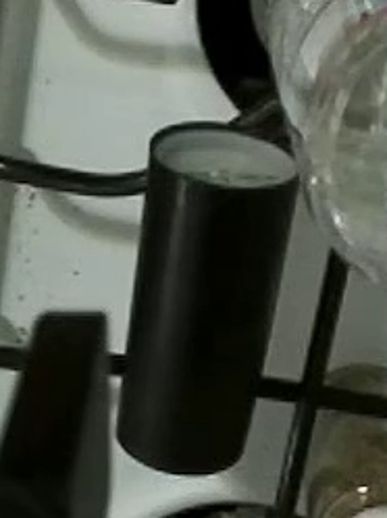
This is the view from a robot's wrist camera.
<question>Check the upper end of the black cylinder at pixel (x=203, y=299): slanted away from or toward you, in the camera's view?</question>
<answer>Toward</answer>
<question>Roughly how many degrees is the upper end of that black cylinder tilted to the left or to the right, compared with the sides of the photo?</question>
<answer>Right by 7°</answer>
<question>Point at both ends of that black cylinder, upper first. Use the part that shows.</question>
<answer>(x=226, y=125) and (x=180, y=474)</answer>
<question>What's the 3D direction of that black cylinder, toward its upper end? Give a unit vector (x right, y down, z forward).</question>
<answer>[0.11, -0.88, -0.46]</answer>
